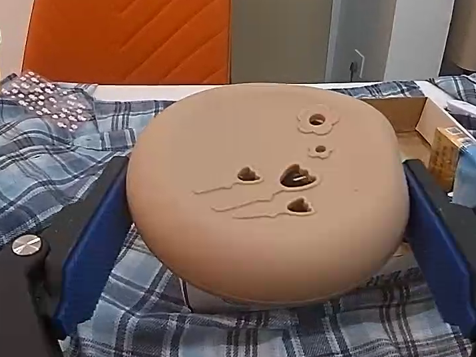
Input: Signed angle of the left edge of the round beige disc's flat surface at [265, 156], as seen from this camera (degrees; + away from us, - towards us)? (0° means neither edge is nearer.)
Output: -3
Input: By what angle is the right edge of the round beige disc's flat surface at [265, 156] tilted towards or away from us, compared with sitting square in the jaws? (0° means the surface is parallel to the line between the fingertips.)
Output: 1 degree away from us
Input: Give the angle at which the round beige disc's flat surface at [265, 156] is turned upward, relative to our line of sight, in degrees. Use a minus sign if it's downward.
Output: 45
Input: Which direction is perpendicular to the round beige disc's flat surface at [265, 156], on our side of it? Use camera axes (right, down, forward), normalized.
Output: [-0.01, -0.67, -0.75]
